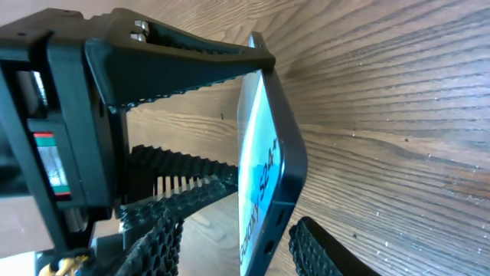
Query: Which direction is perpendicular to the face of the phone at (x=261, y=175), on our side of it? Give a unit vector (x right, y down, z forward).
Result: x=-0.98, y=-0.12, z=-0.13
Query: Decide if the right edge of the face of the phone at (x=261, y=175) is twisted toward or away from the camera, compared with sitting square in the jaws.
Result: Toward.
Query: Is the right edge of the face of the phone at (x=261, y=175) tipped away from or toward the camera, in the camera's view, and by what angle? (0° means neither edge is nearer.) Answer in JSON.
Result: {"direction": "toward", "degrees": 78}
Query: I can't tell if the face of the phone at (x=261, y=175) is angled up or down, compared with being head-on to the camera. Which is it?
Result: Up.
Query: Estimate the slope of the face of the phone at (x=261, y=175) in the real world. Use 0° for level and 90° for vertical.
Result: 34 deg.
